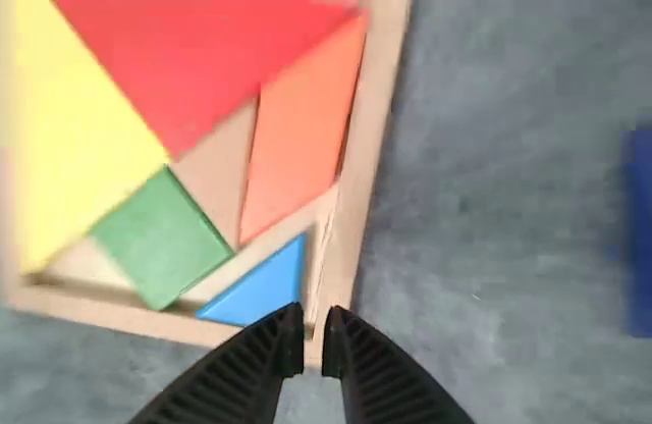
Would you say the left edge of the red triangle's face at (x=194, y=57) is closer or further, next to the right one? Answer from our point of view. Further.
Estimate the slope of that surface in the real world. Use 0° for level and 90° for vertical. 2°.
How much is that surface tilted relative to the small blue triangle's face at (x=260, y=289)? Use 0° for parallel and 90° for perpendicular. 3°.
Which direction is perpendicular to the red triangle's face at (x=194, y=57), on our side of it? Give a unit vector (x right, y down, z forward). (-0.14, 0.19, -0.97)
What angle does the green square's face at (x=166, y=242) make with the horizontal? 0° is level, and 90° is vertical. 4°.
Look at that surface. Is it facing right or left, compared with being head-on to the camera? Left.
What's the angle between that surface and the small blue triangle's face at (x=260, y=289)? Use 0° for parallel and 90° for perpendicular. 5°.
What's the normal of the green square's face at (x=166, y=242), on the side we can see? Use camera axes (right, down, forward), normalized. (-0.15, 0.15, -0.98)
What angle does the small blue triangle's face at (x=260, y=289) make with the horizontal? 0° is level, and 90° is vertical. 1°.
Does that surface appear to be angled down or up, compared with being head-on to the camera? Down.
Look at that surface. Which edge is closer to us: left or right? Right.
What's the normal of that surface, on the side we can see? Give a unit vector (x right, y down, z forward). (-0.10, 0.23, -0.97)
